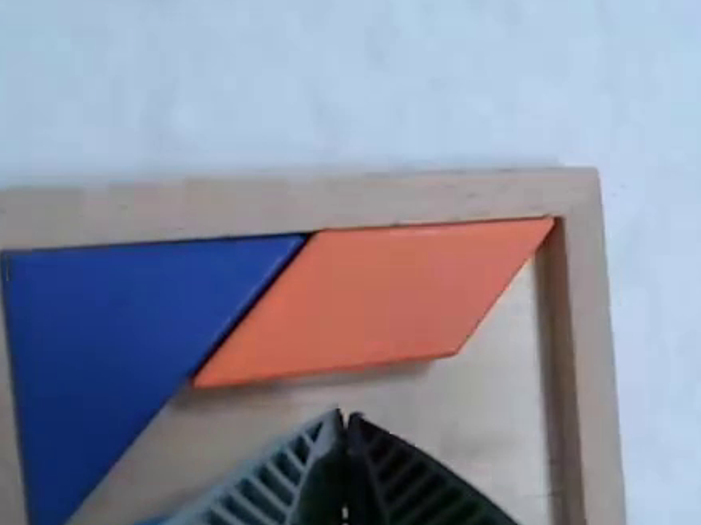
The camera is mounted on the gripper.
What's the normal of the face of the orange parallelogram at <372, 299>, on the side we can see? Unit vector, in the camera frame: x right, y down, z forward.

(0.27, -0.10, -0.96)

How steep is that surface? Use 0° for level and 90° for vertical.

2 deg

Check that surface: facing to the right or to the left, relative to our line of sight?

right

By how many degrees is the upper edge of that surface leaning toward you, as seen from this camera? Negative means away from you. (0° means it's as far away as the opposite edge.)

-3

